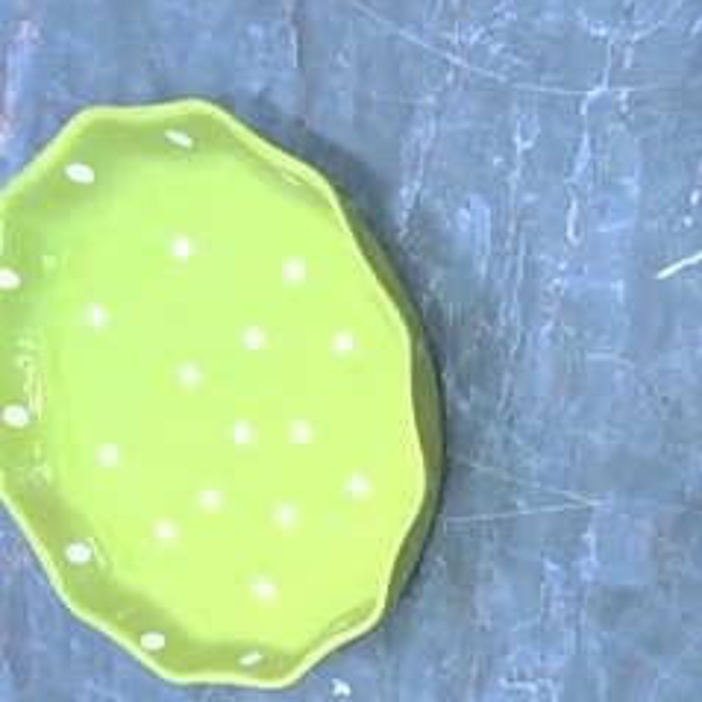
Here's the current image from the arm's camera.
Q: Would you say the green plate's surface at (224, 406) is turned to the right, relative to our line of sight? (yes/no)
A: no
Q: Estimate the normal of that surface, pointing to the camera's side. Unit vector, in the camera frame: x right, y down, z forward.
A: (-0.67, 0.00, -0.74)
